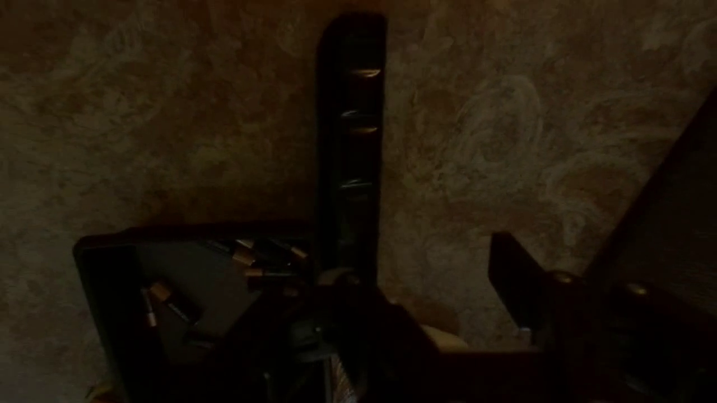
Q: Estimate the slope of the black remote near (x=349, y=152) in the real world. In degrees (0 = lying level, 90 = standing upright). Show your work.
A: Ends: lower (x=346, y=281); upper (x=352, y=12)
Axis, upper to lower (right, down, forward): [-0.03, 0.96, 0.26]
Up: [0.02, 0.38, -0.93]
Result: 7°
